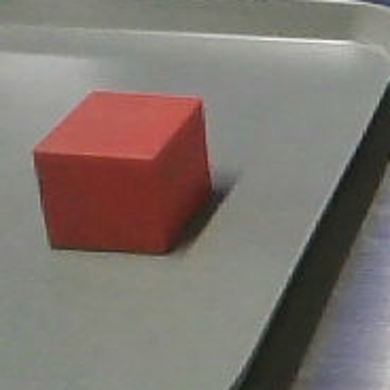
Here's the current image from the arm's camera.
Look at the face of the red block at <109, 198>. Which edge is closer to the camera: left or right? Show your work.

Normal (right, down, forward): x=-0.33, y=0.57, z=-0.76
Result: right

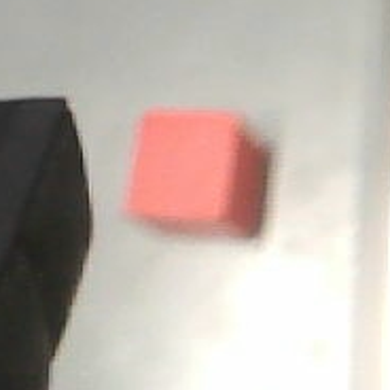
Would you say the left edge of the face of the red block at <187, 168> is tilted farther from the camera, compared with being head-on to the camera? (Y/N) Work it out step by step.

Normal (right, down, forward): x=-0.22, y=-0.26, z=-0.94
Result: Y

